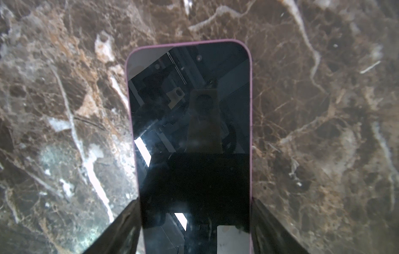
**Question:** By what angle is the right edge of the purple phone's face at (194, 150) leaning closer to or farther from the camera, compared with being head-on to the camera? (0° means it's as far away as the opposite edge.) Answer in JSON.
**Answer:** {"direction": "closer", "degrees": 2}

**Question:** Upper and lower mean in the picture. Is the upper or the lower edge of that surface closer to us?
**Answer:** The upper edge

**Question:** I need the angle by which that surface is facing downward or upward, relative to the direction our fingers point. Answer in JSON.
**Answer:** {"direction": "up", "degrees": 21}

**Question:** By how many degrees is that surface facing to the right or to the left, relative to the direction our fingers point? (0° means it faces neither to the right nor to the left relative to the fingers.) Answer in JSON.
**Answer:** {"direction": "left", "degrees": 2}

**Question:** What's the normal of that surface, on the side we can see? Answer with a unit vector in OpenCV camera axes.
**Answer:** [0.00, 0.11, -0.99]

